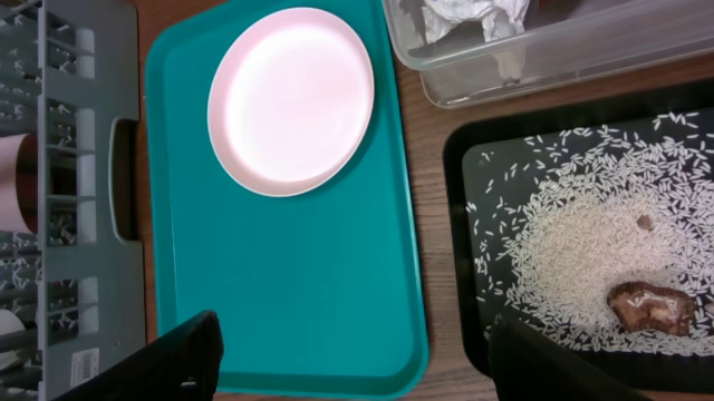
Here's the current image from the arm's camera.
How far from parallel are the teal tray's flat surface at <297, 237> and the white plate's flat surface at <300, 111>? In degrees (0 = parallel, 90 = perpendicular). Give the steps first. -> Normal (right, down, forward): [-0.37, -0.04, -0.93]
Other normal: [-0.34, -0.04, -0.94]
Result: 2 deg
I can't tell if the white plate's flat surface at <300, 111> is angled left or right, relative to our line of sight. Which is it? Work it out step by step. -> Normal (right, down, forward): [-0.34, -0.04, -0.94]
Result: Left
